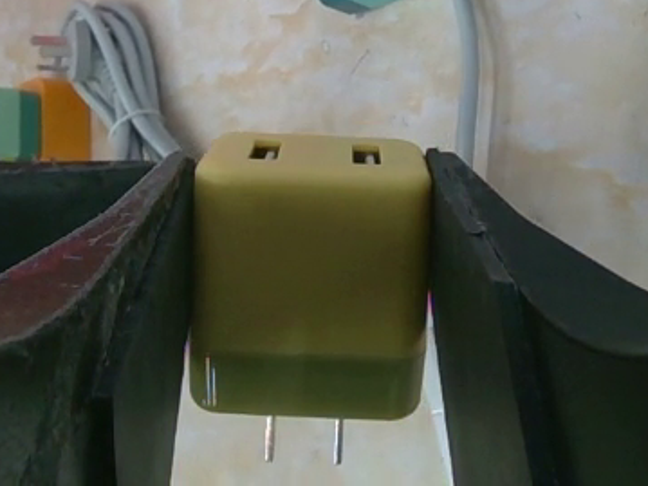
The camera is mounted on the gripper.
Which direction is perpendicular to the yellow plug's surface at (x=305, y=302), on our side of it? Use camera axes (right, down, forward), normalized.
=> (-0.04, 0.42, -0.91)
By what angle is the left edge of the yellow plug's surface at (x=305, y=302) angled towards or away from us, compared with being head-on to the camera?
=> away by 4 deg
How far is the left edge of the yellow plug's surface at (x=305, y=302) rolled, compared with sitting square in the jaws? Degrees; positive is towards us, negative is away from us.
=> -1
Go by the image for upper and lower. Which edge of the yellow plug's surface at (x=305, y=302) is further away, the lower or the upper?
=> lower
